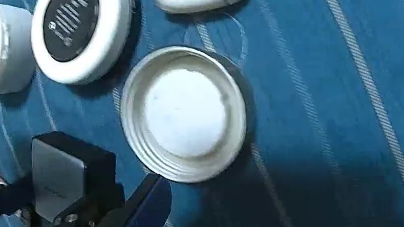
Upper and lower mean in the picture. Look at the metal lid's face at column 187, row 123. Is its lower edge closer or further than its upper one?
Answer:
further
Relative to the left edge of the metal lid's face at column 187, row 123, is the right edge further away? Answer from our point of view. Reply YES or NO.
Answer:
NO
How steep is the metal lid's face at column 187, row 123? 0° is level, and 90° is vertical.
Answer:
3 degrees
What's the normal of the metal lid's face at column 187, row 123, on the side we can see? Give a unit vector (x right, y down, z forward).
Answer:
[-0.40, 0.10, -0.91]
